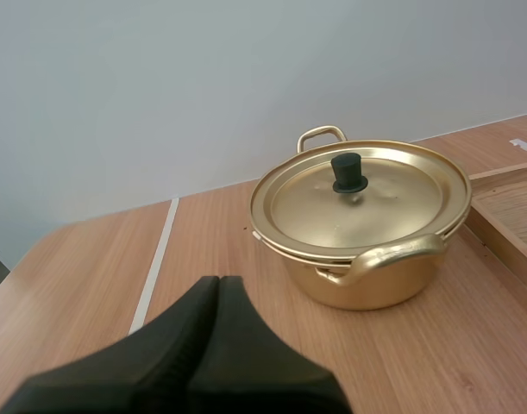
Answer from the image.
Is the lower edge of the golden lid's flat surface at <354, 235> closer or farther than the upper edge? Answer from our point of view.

closer

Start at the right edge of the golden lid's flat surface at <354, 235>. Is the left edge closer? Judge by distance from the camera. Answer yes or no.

no

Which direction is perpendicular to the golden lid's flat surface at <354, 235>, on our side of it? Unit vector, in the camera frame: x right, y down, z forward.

[-0.24, -0.82, -0.52]

